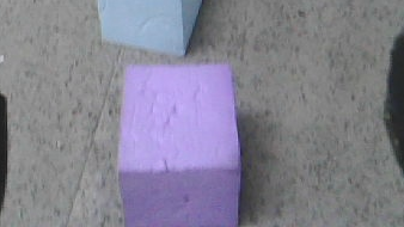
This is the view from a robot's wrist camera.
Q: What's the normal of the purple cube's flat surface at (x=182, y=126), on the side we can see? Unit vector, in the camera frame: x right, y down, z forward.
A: x=0.02, y=-0.55, z=-0.83
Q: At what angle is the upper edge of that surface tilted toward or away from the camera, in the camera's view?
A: 32 degrees away
